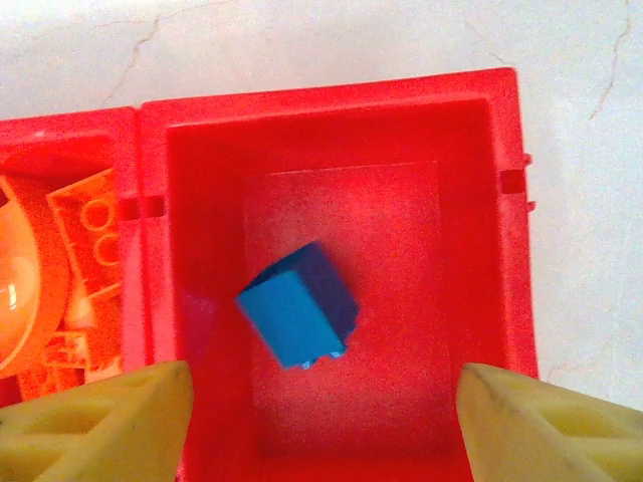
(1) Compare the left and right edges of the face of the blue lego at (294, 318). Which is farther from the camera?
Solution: Left.
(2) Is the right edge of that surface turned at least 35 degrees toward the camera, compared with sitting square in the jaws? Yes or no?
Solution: No.
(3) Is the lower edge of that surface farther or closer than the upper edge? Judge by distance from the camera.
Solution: Farther.
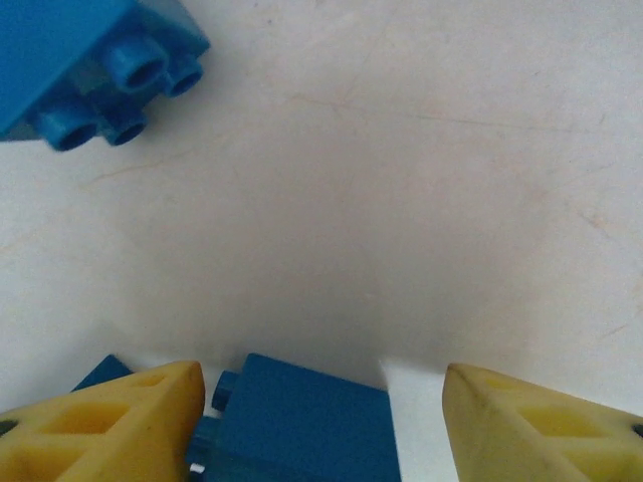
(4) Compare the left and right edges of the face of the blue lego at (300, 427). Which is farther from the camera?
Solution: Right.
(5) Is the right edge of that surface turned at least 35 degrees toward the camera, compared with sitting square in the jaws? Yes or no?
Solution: No.
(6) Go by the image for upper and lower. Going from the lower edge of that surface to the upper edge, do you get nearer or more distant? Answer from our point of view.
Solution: More distant.
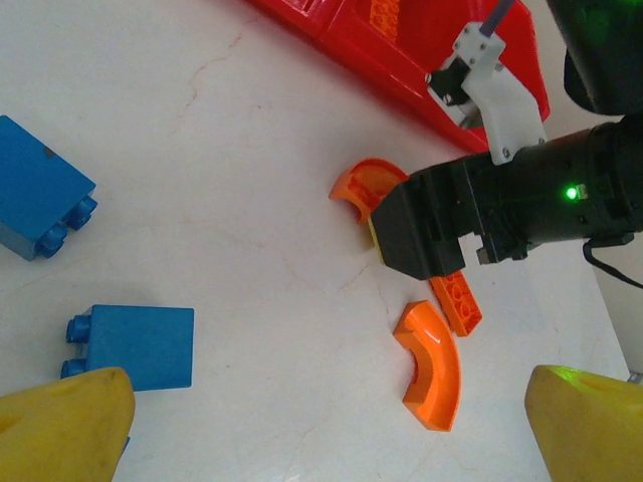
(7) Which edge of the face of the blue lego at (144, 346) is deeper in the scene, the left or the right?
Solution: Right.
